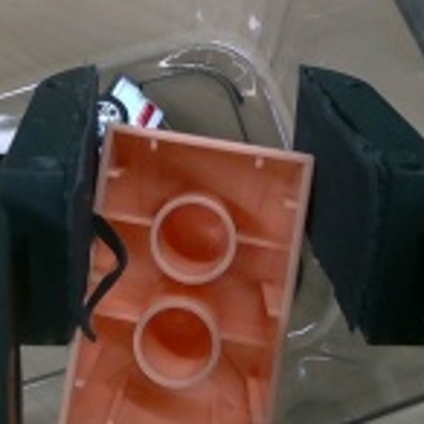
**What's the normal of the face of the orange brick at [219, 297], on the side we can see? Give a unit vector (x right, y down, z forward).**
[0.01, 0.04, -1.00]

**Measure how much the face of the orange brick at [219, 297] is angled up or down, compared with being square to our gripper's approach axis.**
28° up

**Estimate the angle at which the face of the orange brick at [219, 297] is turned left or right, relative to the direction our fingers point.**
6° left

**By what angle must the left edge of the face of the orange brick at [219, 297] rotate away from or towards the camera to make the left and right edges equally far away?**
turn it 1° away from the camera

